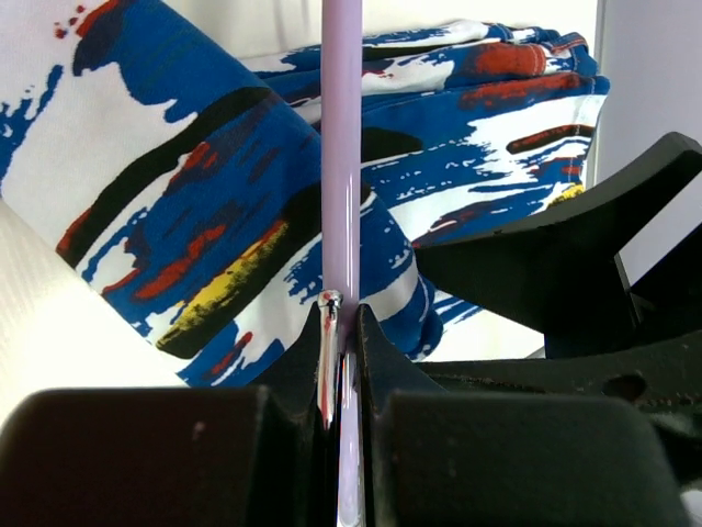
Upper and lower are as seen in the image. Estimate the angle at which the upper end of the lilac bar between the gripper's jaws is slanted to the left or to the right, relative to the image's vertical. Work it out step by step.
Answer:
Ends: upper x=340, y=0; lower x=342, y=337
Result: 0 deg
